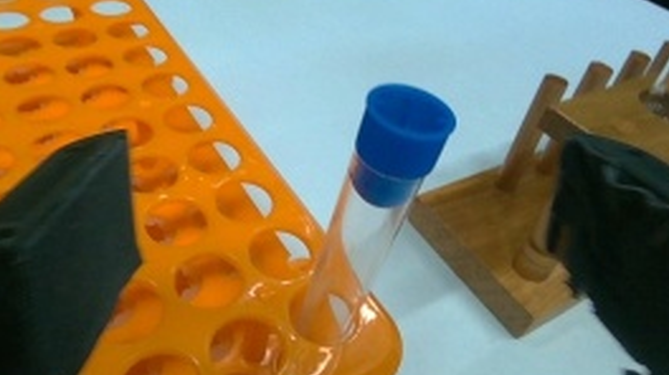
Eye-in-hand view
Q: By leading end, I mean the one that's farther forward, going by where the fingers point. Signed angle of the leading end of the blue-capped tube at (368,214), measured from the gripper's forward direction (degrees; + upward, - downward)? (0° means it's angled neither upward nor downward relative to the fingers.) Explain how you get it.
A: Ends: lower (315,342); upper (419,89)
Axis, upper to lower (right, down, forward): (-0.22, 0.67, 0.70)
Fingers: (-0.07, -0.37, 0.93)
Result: -65
